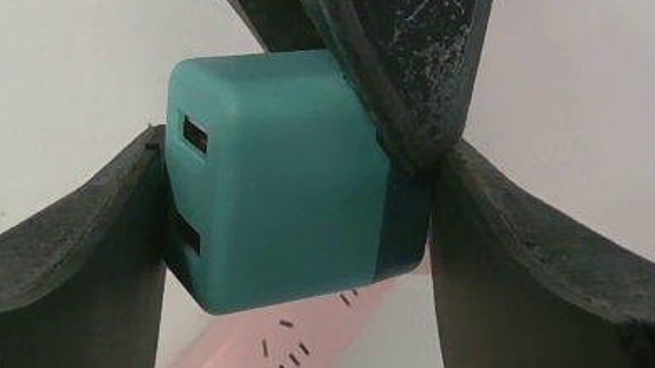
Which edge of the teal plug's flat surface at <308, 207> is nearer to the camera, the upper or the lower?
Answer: Upper
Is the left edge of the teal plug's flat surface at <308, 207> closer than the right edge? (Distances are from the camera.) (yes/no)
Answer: Yes
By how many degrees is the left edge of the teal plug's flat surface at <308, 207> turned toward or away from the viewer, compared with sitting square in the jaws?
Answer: Toward by 25 deg
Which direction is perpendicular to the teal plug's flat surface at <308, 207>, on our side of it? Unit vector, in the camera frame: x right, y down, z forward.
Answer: (0.45, 0.36, -0.82)
